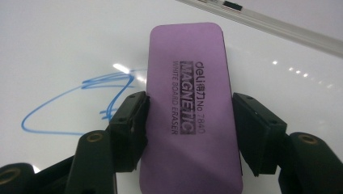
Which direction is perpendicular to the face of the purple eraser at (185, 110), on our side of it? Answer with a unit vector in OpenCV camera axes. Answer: [-0.06, -0.34, -0.94]
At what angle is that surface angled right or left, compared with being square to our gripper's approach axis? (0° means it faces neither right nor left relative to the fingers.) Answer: left by 5°
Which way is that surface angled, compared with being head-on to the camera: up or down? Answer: up
